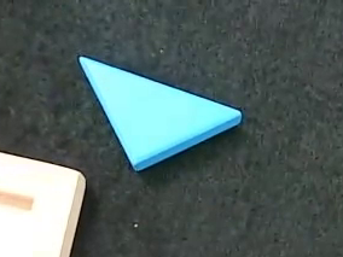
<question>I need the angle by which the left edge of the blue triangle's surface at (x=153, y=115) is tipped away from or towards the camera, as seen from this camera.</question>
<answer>away from the camera by 5 degrees</answer>
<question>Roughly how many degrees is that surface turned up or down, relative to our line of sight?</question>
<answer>up by 22 degrees</answer>
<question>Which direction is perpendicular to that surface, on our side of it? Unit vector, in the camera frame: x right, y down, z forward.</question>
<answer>(-0.05, -0.36, -0.93)</answer>
